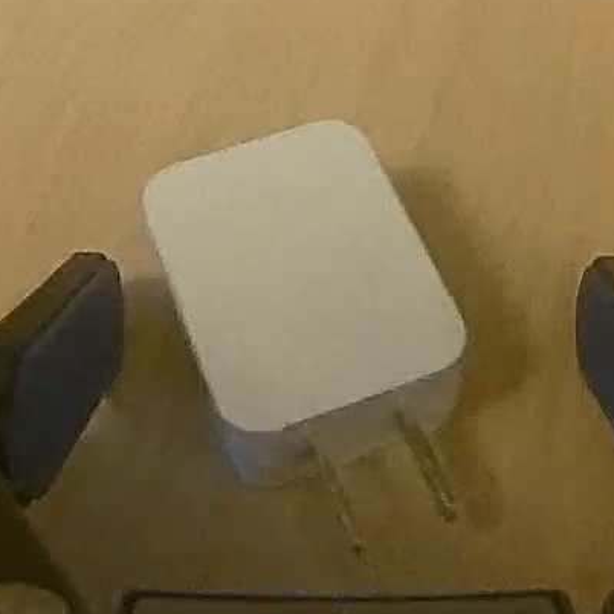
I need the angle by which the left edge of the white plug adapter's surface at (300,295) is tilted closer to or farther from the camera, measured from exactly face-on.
3 degrees farther
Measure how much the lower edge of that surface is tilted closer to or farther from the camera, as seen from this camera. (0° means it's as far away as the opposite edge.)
28 degrees closer
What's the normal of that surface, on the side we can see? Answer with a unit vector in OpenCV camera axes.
[-0.05, -0.46, -0.89]
